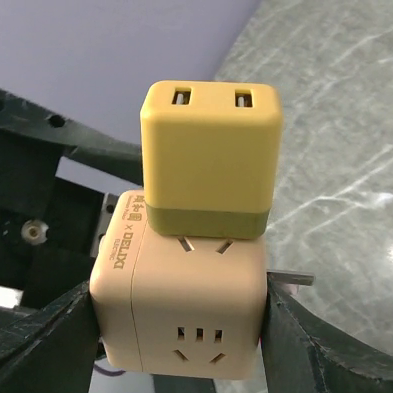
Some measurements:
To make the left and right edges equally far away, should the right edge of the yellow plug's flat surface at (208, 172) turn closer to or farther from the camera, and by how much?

Turn it 3° farther from the camera

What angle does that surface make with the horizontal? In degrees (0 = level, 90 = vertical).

74°

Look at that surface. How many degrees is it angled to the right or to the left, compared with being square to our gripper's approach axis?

4° left

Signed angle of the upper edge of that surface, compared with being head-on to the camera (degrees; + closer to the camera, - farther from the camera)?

33

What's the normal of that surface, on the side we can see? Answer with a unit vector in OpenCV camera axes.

(-0.07, 0.59, -0.80)

